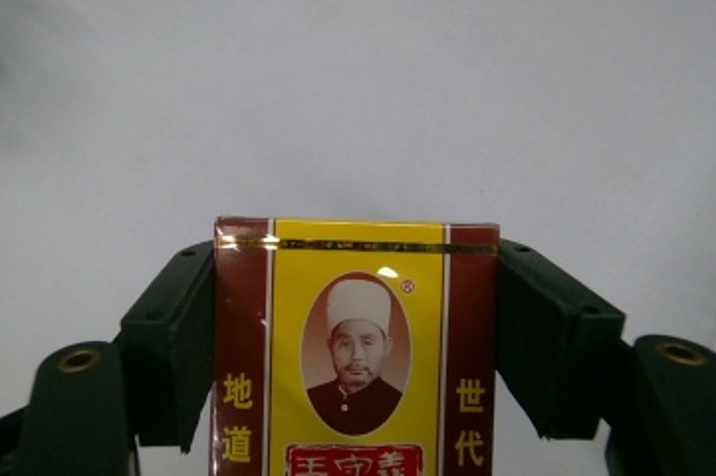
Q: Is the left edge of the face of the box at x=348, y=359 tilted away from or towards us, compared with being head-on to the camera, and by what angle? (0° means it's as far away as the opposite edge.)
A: towards by 6°
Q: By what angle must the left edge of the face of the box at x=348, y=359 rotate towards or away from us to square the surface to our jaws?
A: turn it away from us by 1°
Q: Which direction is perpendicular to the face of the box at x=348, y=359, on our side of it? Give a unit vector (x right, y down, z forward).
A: [0.13, -0.05, -0.99]
